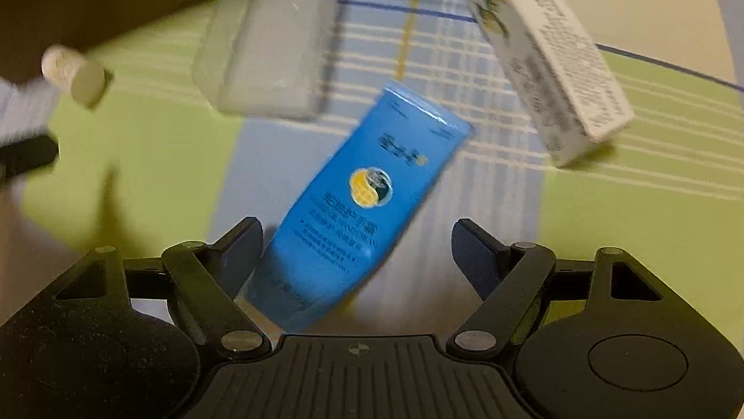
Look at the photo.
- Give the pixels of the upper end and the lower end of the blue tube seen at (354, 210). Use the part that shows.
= (435, 98) and (270, 319)
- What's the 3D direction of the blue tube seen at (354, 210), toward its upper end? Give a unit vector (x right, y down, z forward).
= (0.59, -0.80, 0.11)
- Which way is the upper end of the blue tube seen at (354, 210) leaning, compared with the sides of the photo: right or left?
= Right
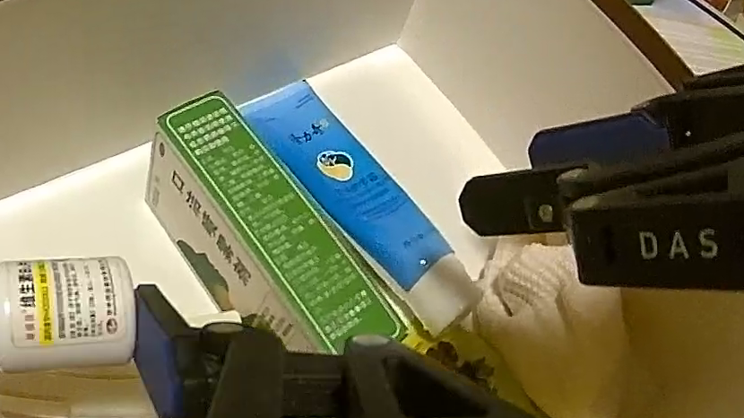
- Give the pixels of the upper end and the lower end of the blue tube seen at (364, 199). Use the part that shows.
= (262, 88) and (460, 314)
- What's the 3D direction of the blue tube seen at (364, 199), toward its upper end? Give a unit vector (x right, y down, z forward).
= (-0.62, -0.67, 0.41)
